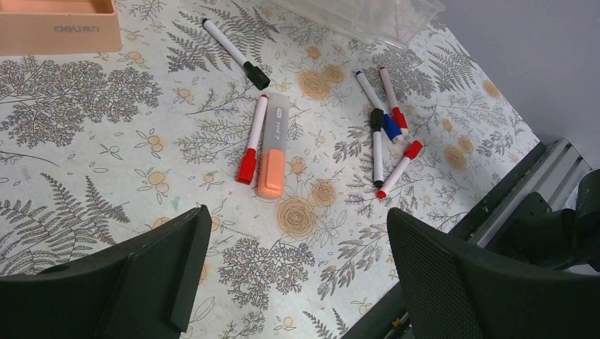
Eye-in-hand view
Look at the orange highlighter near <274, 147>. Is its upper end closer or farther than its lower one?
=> farther
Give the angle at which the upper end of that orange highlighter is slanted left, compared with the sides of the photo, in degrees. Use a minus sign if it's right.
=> -6
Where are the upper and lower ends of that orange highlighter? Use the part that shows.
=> <279, 94> and <269, 198>
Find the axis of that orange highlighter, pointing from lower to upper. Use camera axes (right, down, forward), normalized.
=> (0.04, -0.86, 0.51)
